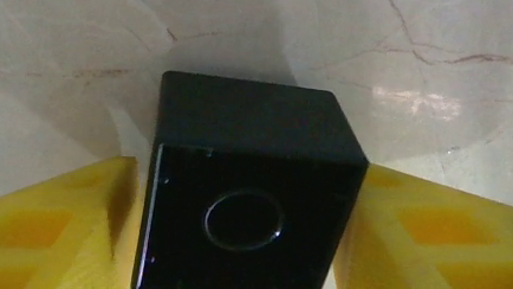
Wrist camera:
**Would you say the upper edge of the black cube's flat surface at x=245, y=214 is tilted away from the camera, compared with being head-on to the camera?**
no

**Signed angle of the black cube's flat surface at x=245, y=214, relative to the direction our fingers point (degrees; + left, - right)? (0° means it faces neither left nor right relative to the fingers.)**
-2

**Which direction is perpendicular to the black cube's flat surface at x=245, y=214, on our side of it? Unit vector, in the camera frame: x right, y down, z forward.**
(0.09, 0.58, -0.81)

